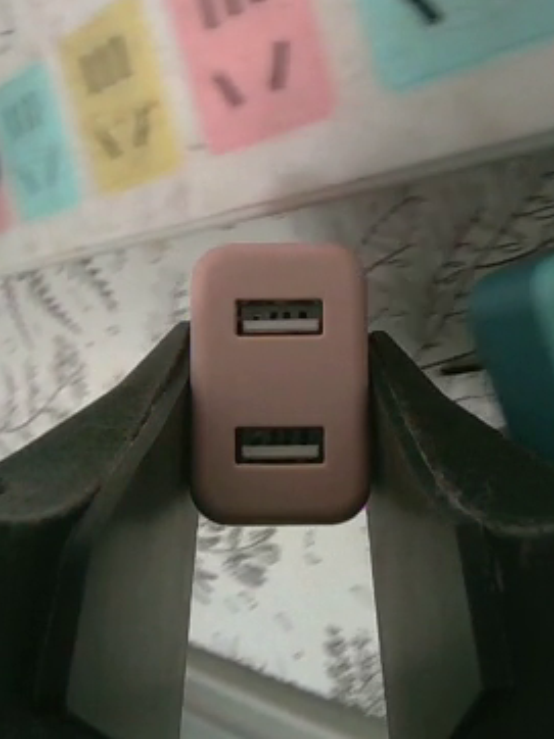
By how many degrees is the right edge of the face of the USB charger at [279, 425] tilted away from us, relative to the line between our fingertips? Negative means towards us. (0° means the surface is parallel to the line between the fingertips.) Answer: 0
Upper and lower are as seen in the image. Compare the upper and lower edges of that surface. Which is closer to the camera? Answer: Upper.
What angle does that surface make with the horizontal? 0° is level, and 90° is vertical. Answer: 50 degrees.
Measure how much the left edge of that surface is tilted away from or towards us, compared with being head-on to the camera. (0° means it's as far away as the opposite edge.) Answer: 1 degree away.
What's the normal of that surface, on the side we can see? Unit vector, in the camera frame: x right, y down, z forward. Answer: (-0.02, 0.13, -0.99)
